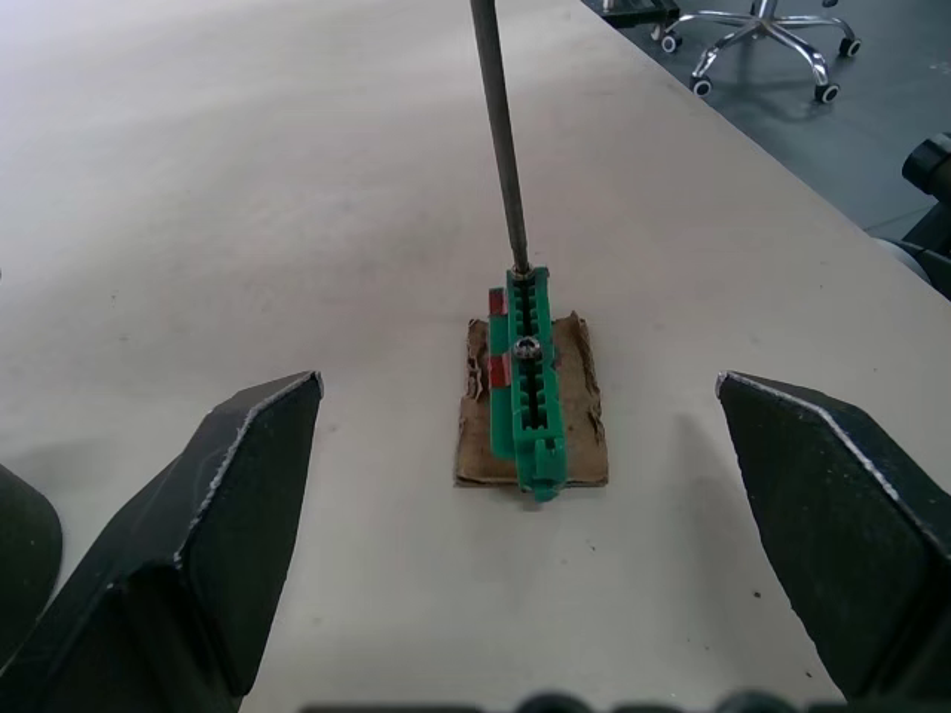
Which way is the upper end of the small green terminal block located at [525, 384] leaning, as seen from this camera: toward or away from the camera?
Away
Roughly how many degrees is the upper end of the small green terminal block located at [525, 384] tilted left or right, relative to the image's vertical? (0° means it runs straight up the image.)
7 degrees left
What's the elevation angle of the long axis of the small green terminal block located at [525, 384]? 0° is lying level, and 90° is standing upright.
4 degrees
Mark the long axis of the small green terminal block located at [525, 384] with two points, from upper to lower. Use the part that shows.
[511, 269] and [540, 501]
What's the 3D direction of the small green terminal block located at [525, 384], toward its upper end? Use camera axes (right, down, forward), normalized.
x=-0.05, y=-0.80, z=0.60
